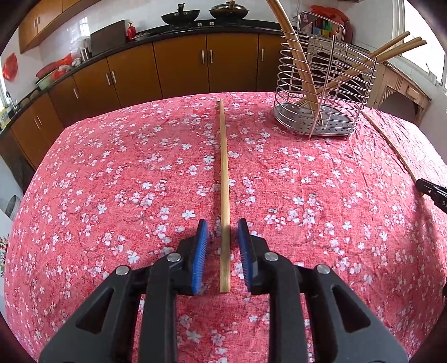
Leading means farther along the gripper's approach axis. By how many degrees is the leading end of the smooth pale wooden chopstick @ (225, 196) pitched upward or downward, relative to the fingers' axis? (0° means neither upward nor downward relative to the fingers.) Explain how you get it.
Ends: upper (222, 98); lower (227, 292)
Axis, lower to upper (right, down, forward): [-0.01, -0.78, 0.63]
Fingers: [-0.01, -0.26, 0.96]
Result: Up by 36 degrees
